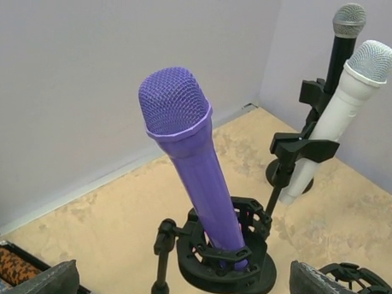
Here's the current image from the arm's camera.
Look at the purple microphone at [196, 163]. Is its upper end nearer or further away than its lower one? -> Nearer
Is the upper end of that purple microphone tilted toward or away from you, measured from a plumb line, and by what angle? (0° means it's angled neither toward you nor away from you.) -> Toward me by 2 degrees
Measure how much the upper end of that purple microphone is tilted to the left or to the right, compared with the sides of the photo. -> To the left by 22 degrees
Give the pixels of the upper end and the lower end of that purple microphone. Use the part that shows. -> [159, 70] and [231, 252]
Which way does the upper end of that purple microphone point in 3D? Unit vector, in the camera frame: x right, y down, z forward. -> [-0.28, -0.74, -0.61]
